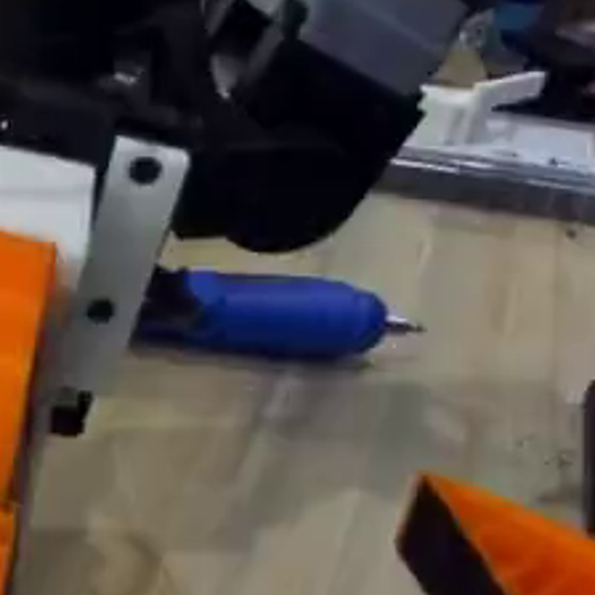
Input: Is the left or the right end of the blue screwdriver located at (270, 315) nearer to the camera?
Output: the left end
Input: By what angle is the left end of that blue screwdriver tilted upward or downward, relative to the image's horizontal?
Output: 5° upward
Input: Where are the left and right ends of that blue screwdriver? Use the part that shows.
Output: (137, 305) and (415, 327)
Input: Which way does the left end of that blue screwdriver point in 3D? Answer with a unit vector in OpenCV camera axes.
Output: (-0.98, -0.11, -0.16)
